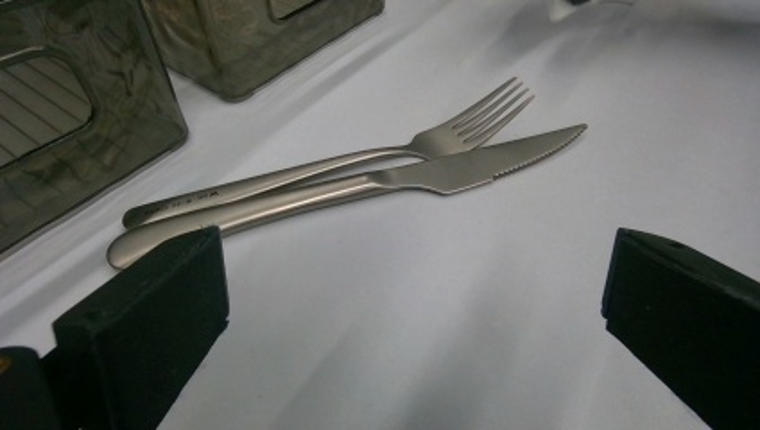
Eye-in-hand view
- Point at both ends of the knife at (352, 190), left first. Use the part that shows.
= (102, 240) and (588, 143)
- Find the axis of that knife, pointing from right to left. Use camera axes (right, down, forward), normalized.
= (-0.95, 0.21, -0.25)
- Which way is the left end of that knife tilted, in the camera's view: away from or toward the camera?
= toward
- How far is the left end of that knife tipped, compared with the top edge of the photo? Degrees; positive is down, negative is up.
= 11
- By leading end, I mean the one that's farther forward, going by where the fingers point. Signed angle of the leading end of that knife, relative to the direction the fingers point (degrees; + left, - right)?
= -72
